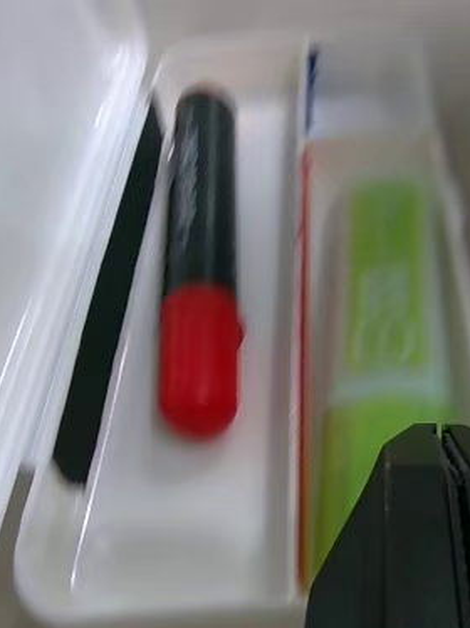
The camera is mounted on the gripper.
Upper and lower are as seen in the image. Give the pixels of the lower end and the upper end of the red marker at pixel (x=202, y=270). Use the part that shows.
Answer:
(x=197, y=437) and (x=208, y=90)
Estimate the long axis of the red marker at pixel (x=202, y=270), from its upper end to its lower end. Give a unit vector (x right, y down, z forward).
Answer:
(0.00, 0.73, -0.68)
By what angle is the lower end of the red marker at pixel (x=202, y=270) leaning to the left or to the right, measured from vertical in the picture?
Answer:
To the left by 2 deg.
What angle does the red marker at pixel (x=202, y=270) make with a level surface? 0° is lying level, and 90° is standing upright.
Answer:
1 deg.
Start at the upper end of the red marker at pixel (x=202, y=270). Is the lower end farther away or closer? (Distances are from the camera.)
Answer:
Closer.
